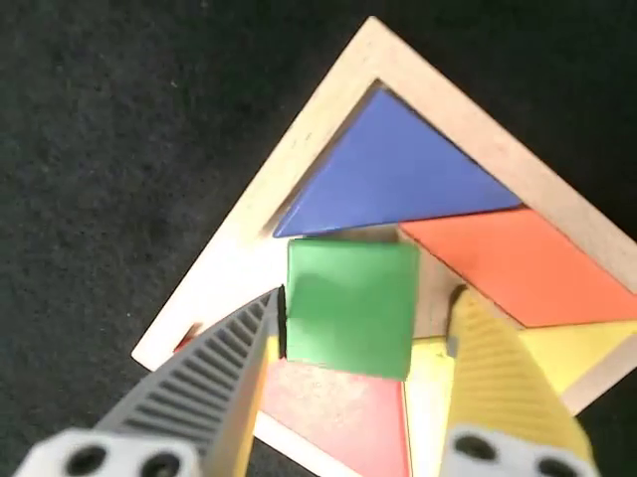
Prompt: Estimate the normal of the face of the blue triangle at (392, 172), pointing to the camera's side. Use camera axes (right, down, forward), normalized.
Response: (-0.08, 0.33, -0.94)

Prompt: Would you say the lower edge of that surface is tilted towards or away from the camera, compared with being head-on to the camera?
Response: Away

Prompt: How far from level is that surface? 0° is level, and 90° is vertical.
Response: 3°

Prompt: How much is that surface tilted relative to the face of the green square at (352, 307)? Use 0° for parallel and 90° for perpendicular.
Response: 10°

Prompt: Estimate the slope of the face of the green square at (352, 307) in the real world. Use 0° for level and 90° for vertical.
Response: 7°

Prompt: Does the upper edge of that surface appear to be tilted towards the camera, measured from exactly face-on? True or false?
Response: True

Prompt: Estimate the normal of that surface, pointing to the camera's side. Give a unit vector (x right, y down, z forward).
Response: (-0.14, 0.18, -0.97)

